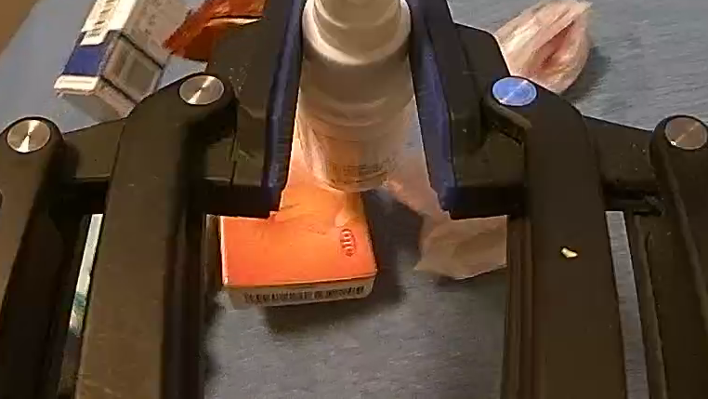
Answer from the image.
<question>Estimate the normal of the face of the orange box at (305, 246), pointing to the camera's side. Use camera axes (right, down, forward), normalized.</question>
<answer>(-0.15, -0.36, -0.92)</answer>
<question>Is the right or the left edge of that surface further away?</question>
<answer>Left</answer>
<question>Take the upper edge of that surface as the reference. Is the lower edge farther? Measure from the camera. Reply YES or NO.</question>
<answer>NO</answer>
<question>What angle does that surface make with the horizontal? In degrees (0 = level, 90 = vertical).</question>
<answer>15 degrees</answer>
